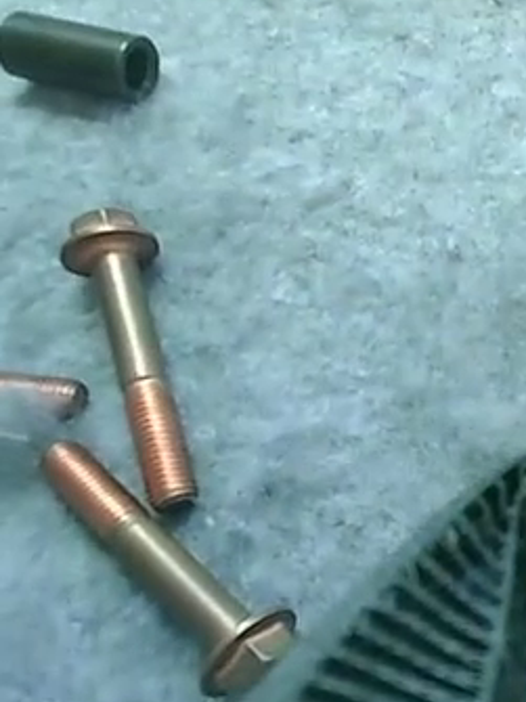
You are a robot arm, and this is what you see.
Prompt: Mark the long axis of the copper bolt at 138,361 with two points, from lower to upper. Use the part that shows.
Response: 178,508 and 98,210

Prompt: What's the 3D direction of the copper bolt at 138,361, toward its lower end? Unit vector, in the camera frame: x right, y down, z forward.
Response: x=0.26, y=0.86, z=-0.43

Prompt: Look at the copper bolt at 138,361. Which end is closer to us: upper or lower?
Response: lower

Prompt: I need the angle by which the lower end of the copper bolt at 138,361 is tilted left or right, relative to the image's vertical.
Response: right by 15 degrees

